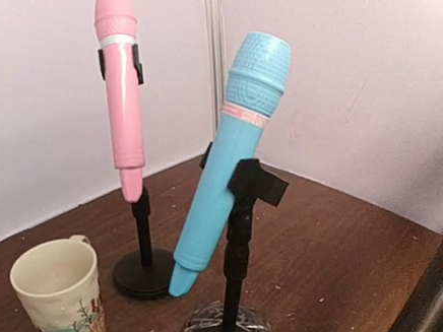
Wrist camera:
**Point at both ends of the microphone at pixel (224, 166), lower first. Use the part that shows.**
(172, 295) and (270, 34)

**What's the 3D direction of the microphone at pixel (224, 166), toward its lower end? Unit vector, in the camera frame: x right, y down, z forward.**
[-0.35, 0.92, 0.17]

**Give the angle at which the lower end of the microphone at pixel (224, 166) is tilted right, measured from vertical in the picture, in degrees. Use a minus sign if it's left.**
-21

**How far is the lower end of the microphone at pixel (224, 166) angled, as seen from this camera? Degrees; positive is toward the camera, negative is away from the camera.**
-12

